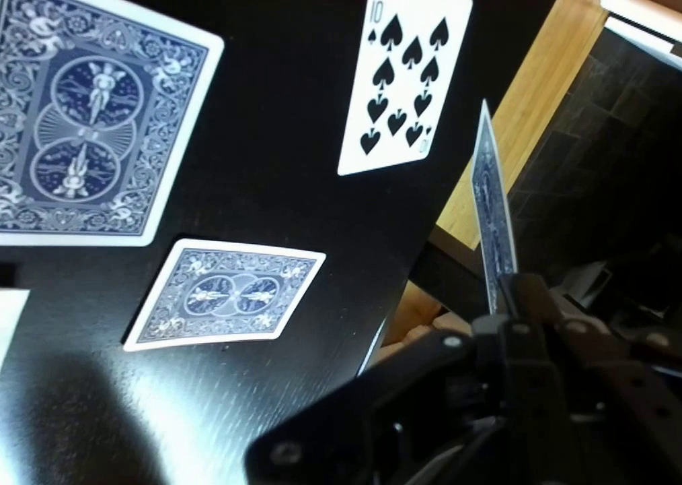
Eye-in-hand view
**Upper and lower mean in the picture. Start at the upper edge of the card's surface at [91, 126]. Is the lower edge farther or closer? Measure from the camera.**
Farther

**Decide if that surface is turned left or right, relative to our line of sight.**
Right

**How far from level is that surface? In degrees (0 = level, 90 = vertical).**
0°

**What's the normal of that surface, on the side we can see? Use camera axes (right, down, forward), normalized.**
x=0.56, y=0.57, z=-0.60

